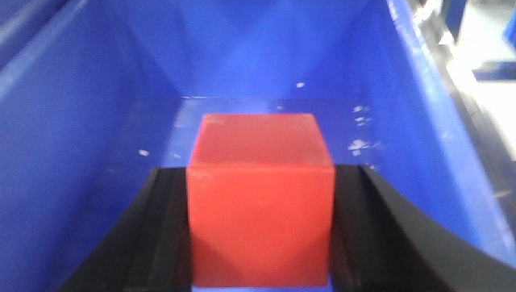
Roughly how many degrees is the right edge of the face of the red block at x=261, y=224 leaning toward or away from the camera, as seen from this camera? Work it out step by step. Normal (right, down, forward): (0.03, 0.49, -0.87)
Result: Away by 3°
